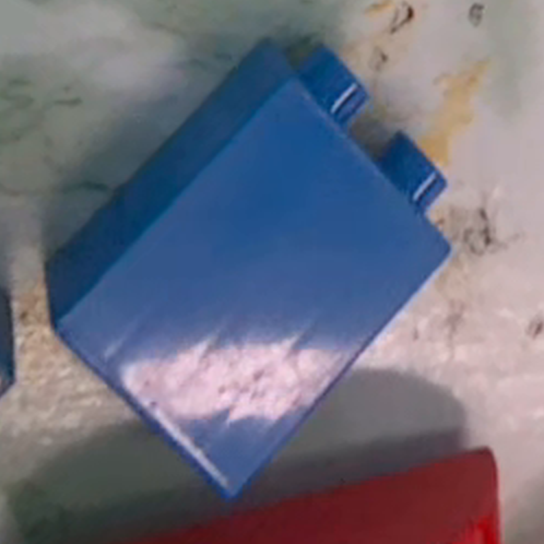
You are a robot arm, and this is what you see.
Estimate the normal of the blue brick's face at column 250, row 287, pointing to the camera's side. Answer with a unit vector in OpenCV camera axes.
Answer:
[0.22, 0.38, -0.90]
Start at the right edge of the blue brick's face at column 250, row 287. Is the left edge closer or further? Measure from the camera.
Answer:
closer
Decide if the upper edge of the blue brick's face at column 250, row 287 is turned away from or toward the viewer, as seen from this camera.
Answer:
toward
